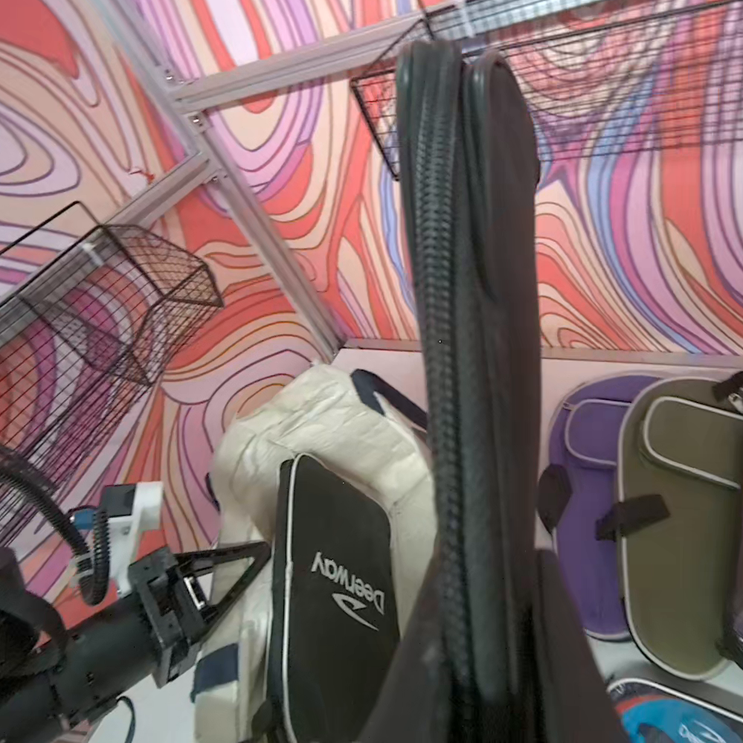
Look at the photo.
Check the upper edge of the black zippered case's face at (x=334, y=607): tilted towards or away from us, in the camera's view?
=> Away
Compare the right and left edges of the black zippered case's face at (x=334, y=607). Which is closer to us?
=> Left
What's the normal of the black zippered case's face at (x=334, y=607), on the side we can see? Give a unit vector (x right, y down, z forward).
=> x=0.72, y=-0.57, z=-0.39
